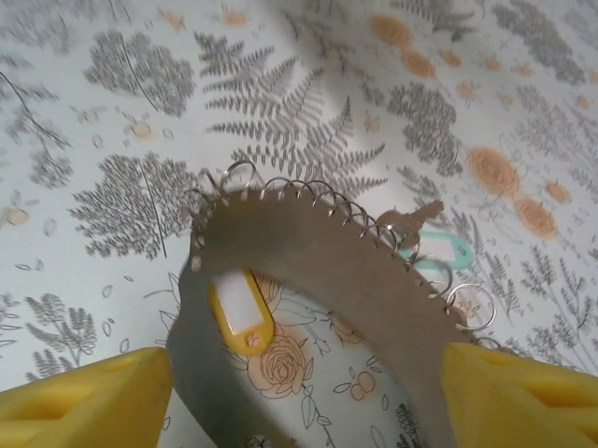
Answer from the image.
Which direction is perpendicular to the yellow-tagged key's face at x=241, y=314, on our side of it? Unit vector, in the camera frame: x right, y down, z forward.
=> x=0.18, y=-0.43, z=-0.88
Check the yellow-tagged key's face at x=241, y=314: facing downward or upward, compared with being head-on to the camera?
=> Upward.
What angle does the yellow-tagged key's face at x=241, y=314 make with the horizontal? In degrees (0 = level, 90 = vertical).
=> 5°.
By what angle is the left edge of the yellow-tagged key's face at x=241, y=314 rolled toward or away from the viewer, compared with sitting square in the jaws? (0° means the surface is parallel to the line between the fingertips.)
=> Toward the viewer by 11°.
